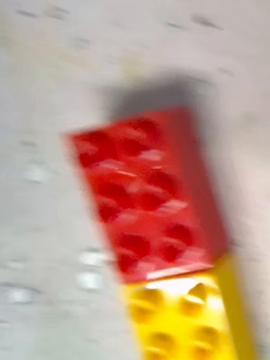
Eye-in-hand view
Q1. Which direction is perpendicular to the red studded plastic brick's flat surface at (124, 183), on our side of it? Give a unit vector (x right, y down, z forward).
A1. (-0.44, 0.21, -0.88)

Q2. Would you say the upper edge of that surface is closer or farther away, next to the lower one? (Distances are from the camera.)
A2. Closer

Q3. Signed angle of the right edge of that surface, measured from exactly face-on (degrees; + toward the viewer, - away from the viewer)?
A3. 28

